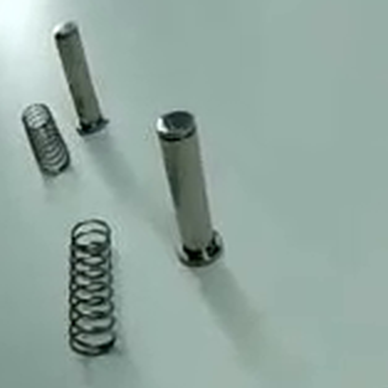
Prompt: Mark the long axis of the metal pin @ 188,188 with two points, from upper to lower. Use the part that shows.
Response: 174,111 and 204,265

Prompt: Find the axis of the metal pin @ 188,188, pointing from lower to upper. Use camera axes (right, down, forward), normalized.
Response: [-0.15, -0.73, -0.67]

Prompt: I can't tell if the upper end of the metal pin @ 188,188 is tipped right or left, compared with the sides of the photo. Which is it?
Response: Left.

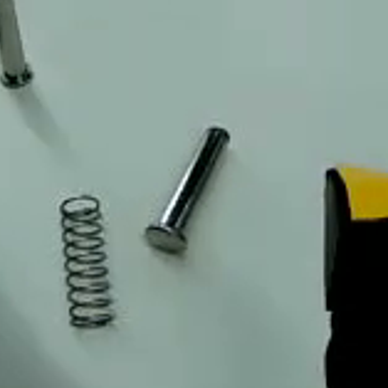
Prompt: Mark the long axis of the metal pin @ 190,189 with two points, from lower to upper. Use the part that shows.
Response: 158,249 and 219,128

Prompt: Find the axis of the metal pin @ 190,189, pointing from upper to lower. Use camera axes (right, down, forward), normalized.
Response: [-0.35, 0.75, -0.57]

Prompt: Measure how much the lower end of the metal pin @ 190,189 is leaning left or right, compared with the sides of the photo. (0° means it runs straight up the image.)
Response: Left by 27°.

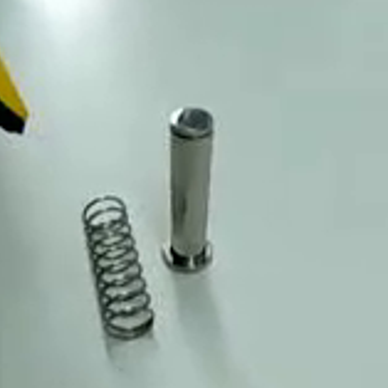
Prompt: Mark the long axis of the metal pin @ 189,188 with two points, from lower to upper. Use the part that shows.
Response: 188,270 and 191,107

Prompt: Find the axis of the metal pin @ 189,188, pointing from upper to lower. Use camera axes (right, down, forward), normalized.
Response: [-0.02, 0.72, 0.70]

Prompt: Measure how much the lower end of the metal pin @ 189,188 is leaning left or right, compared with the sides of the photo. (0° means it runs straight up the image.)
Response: Left by 1°.

